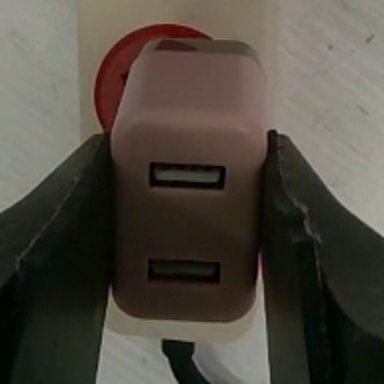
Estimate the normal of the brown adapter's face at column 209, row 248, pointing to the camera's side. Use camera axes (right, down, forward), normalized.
x=-0.10, y=0.42, z=-0.90
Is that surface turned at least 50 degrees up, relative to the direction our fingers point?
No
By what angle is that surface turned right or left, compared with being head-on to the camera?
5 degrees left
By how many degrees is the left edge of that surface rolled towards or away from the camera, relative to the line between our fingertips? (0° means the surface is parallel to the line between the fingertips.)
4 degrees away from the camera
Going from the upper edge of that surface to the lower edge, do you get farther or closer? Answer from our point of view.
Farther
